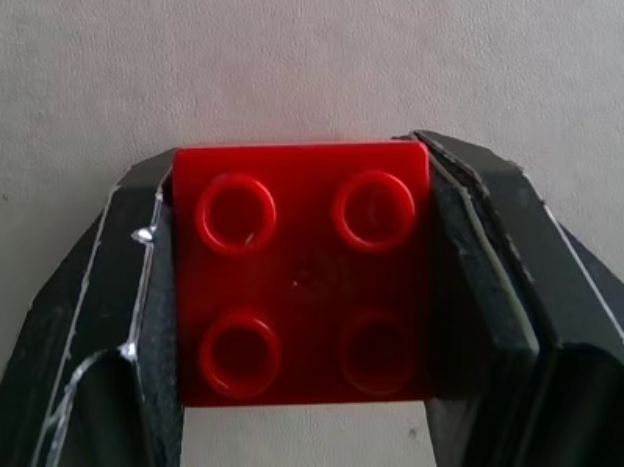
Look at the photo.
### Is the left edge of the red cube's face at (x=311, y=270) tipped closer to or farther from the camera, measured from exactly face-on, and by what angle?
4° closer

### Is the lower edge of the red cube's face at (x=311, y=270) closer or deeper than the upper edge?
Deeper

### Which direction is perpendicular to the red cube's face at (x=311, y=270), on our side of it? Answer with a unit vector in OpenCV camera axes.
x=0.06, y=0.14, z=-0.99

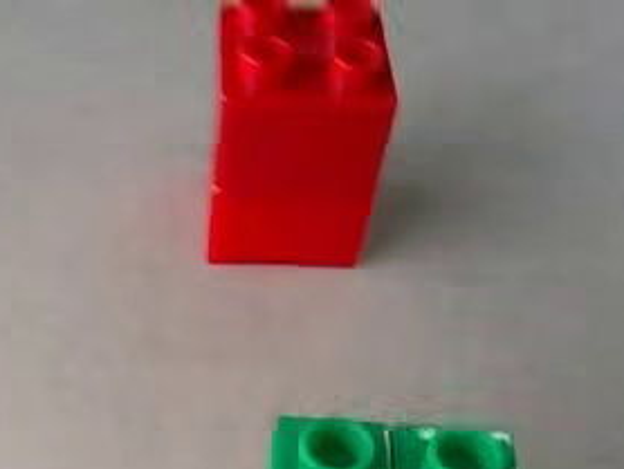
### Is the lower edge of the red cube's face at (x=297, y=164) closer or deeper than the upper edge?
Deeper

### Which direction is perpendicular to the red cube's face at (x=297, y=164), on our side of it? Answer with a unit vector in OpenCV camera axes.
x=0.09, y=0.51, z=-0.86

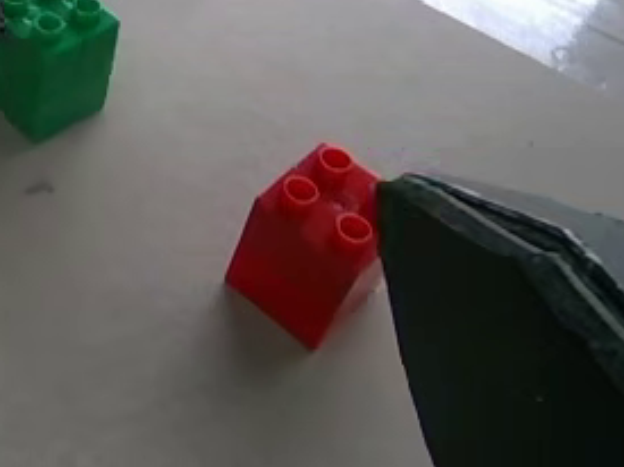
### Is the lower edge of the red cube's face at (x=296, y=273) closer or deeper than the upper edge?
Deeper

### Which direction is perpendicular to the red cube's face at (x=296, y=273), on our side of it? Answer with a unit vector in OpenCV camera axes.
x=-0.48, y=0.49, z=-0.73

